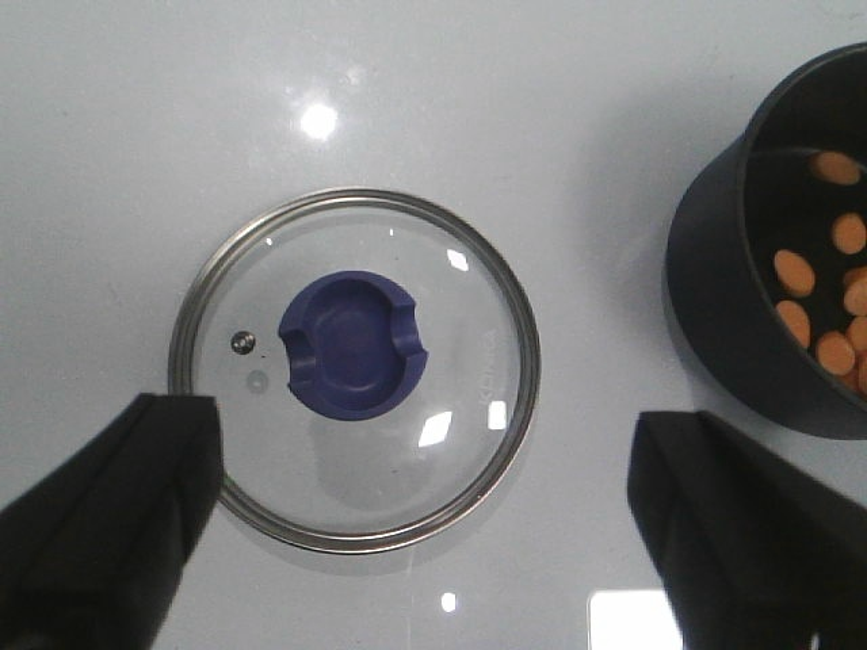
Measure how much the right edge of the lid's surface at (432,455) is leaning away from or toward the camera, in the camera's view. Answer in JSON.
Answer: {"direction": "away", "degrees": 4}
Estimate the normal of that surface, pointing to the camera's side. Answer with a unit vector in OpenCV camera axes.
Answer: x=0.07, y=-0.19, z=-0.98
